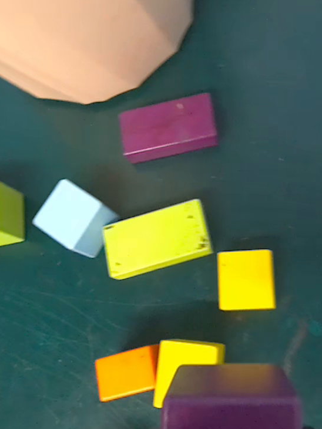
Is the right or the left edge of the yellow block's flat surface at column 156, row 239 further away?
left
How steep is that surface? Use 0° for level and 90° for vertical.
1°
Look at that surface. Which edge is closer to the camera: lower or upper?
lower
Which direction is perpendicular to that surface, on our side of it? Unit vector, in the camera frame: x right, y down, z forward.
(-0.25, -0.27, -0.93)
